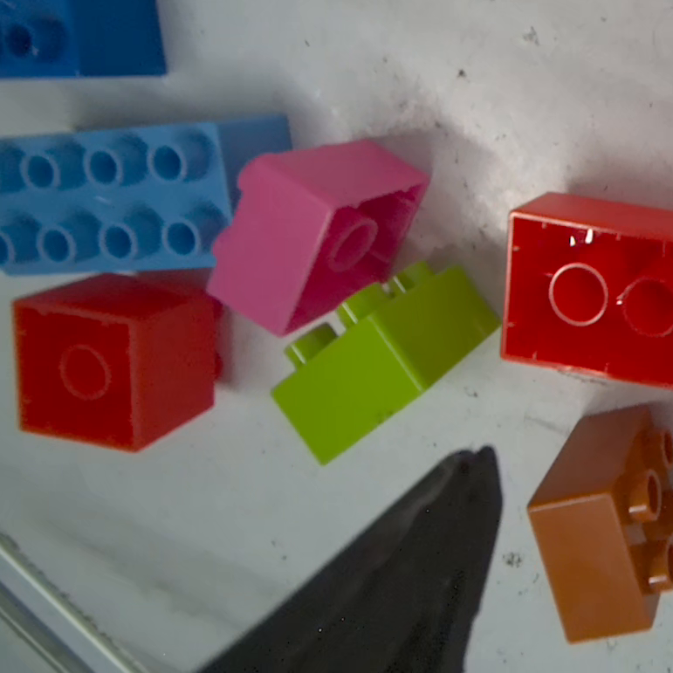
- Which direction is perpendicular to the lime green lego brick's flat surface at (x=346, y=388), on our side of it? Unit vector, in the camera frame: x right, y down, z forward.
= [-0.61, 0.36, -0.70]
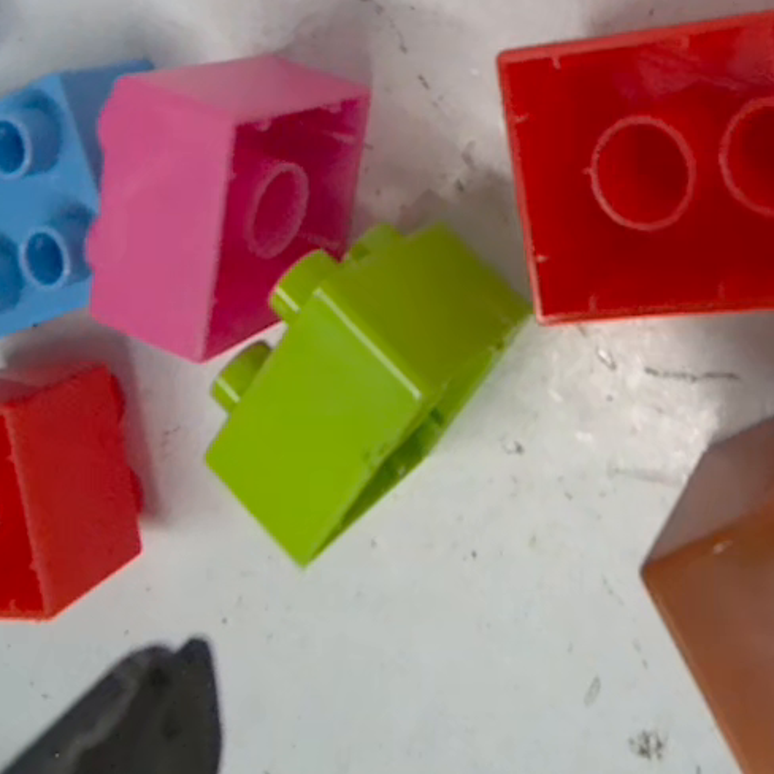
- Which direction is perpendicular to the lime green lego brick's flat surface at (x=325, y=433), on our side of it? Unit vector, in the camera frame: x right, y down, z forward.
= [-0.50, 0.35, -0.79]
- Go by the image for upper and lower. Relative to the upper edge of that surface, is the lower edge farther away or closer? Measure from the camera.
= Farther away.
